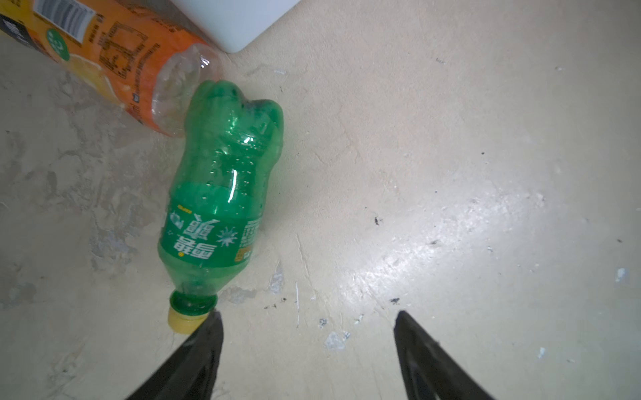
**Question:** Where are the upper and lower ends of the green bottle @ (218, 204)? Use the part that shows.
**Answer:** (248, 90) and (184, 333)

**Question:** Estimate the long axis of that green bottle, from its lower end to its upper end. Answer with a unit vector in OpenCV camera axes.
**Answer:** x=0.38, y=-0.88, z=-0.29

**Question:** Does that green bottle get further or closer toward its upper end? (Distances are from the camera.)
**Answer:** closer

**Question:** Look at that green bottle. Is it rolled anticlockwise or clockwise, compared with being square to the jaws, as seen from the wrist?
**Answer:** clockwise

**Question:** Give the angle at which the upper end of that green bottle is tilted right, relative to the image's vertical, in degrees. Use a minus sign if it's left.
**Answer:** 15

